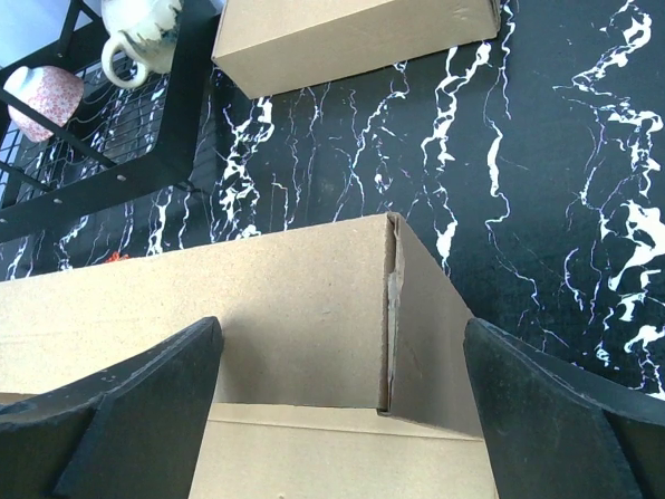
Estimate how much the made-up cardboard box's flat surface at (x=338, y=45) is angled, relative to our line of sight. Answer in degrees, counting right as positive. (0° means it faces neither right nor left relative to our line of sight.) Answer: -13
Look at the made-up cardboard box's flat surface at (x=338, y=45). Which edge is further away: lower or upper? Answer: Lower
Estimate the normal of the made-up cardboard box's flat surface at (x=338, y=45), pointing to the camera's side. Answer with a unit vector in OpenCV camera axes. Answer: (-0.16, 0.93, -0.34)
